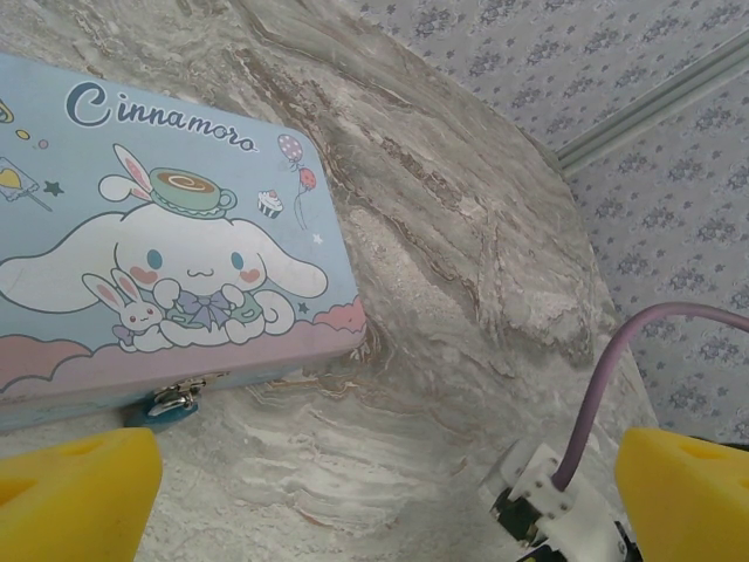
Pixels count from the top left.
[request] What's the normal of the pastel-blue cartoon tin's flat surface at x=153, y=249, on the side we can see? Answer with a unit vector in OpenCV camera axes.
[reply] x=0.65, y=-0.38, z=-0.65
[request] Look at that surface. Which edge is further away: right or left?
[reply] The right edge.
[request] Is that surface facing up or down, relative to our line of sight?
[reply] Up.
